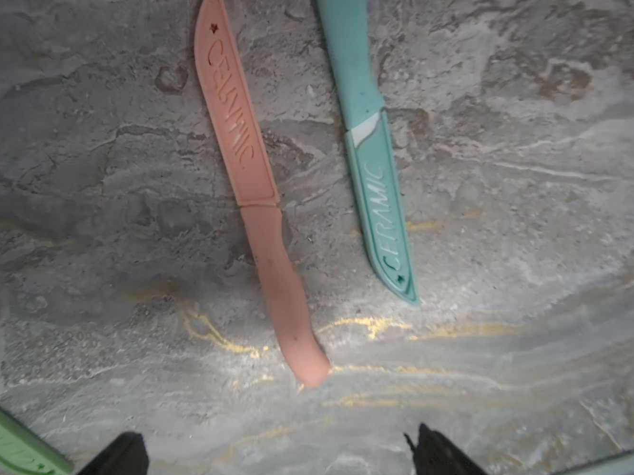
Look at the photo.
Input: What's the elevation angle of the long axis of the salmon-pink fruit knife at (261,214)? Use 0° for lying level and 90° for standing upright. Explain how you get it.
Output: Ends: upper (200,1); lower (312,387)
Axis, lower to upper (right, down, forward): [-0.26, -0.95, -0.17]
Up: [0.13, 0.10, -0.99]
Result: 2°
